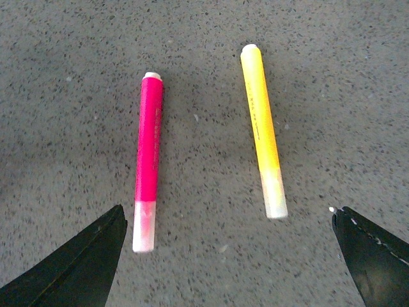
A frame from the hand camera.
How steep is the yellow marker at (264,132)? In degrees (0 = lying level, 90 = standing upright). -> 2 deg.
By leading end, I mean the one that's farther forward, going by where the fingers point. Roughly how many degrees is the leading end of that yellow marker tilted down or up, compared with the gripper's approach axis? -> Up by 56 deg.
